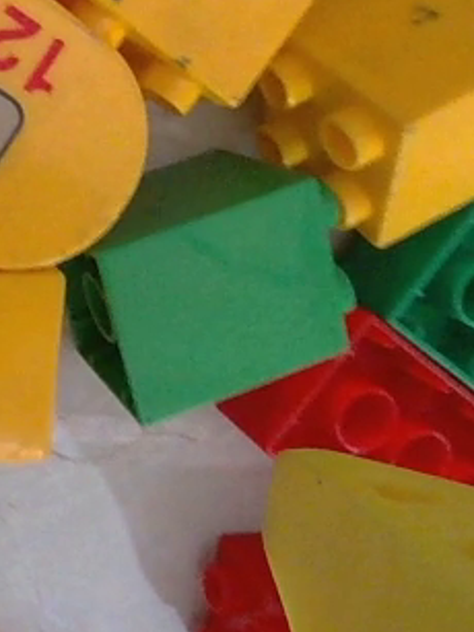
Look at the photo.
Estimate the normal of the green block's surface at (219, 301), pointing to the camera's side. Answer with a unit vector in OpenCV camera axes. (0.47, 0.32, -0.82)
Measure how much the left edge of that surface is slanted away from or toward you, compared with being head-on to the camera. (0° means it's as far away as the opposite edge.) 28 degrees toward
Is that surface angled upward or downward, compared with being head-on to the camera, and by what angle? 20 degrees down
